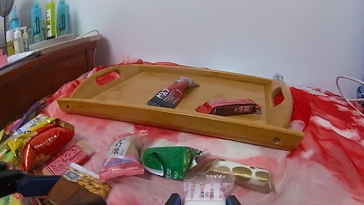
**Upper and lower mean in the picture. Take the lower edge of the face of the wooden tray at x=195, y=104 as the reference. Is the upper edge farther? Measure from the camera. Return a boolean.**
true

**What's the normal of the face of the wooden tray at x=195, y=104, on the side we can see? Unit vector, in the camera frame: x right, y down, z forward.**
(0.01, -0.94, -0.35)

